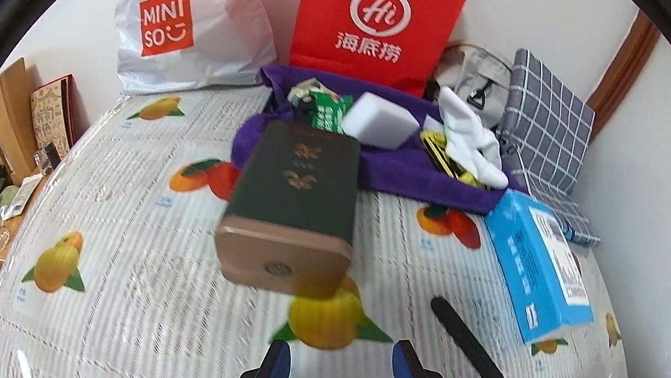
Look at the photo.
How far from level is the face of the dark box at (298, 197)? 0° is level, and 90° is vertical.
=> 1 degree
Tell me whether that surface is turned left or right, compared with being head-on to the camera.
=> Right
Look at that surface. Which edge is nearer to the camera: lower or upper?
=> The lower edge
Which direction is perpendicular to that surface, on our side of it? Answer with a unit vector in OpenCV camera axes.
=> (0.23, -0.70, -0.67)
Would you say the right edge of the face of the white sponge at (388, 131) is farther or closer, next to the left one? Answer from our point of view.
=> Farther
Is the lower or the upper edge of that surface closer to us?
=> The upper edge
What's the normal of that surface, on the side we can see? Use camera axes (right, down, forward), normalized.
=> (0.42, 0.72, -0.55)
